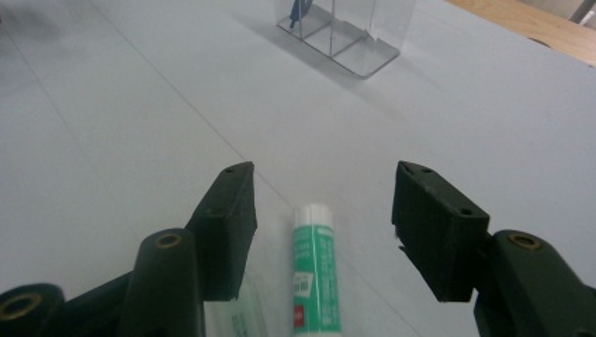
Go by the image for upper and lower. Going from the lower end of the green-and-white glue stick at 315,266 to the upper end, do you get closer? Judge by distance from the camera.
No
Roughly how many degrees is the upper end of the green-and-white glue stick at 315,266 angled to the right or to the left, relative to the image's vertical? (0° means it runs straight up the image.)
Left by 3°
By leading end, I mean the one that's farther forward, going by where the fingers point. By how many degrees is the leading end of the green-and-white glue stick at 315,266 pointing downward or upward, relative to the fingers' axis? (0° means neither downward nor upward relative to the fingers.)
Up by 40°
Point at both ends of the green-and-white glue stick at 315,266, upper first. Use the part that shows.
312,204 and 319,336
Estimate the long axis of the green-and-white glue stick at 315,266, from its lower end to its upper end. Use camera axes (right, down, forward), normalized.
(-0.03, -0.85, 0.53)
